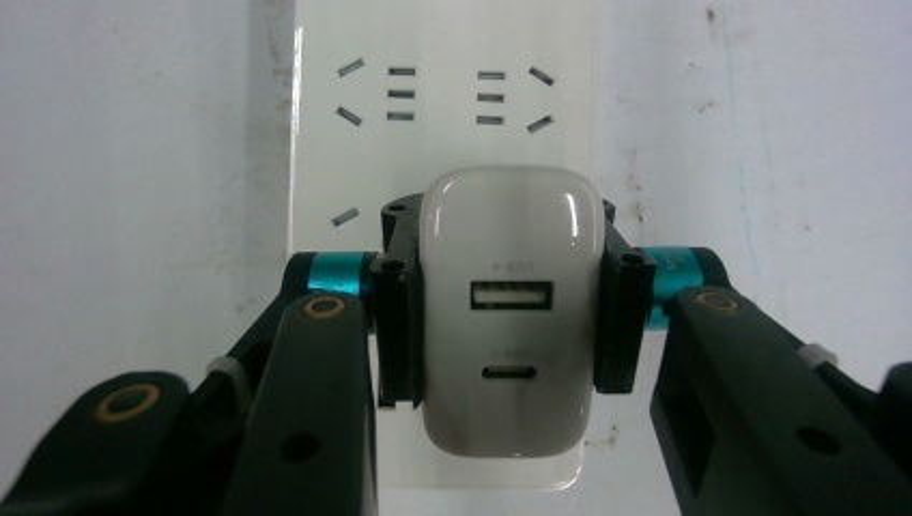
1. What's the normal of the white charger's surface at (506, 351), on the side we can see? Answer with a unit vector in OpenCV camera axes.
[-0.02, 0.22, -0.98]
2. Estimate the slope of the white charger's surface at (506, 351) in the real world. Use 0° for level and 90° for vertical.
12°
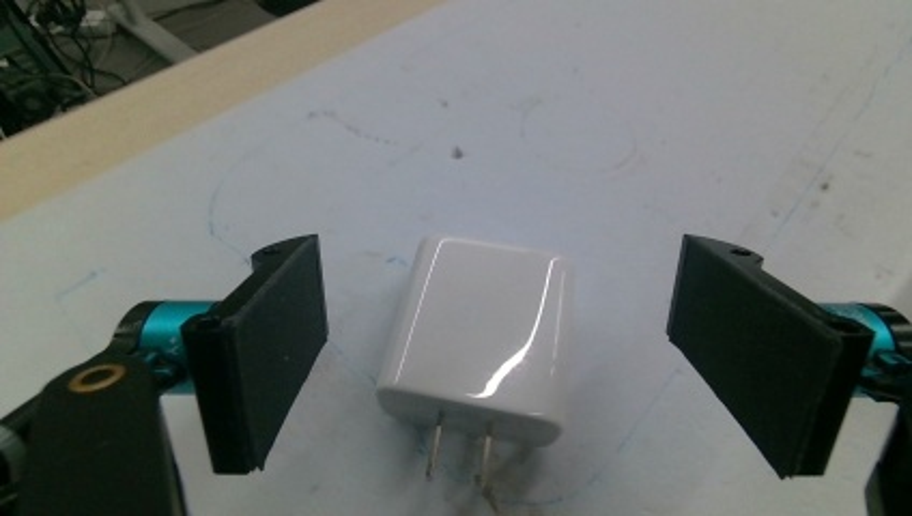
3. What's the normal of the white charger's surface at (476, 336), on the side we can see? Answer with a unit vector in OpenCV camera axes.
[0.02, -0.56, -0.83]
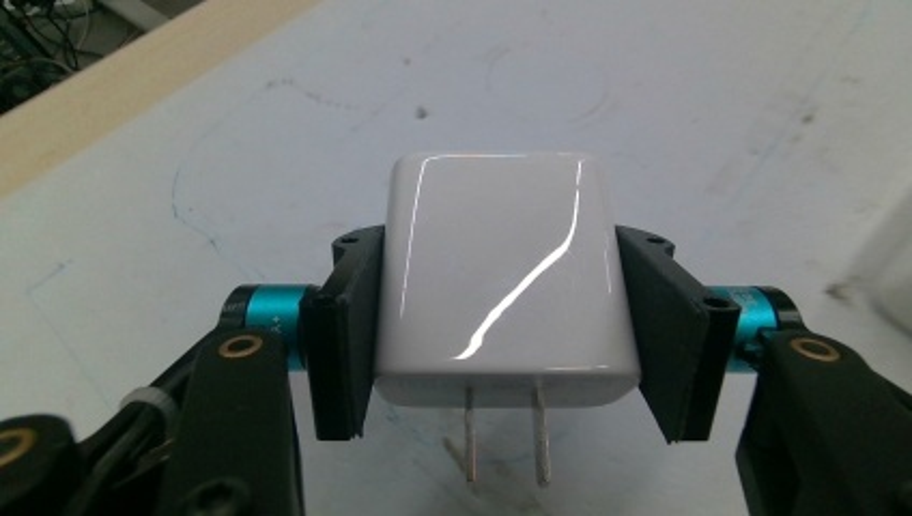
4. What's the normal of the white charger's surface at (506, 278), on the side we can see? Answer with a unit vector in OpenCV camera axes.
[-0.03, -0.42, -0.91]
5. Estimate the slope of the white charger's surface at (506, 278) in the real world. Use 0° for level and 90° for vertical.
5°
